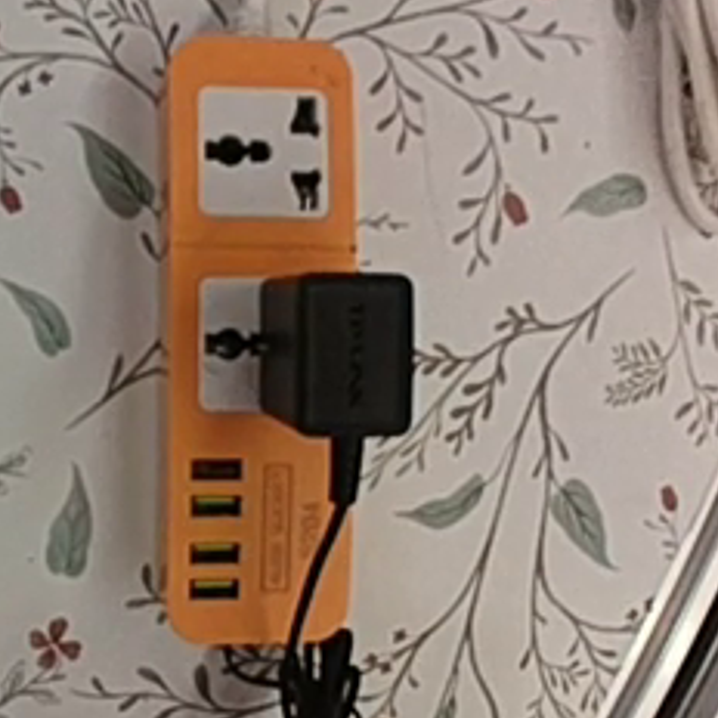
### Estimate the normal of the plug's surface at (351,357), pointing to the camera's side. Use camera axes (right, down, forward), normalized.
[0.24, 0.04, -0.97]

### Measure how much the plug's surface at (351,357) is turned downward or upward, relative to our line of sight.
Down by 2°.

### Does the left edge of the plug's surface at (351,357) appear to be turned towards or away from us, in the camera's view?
Towards.

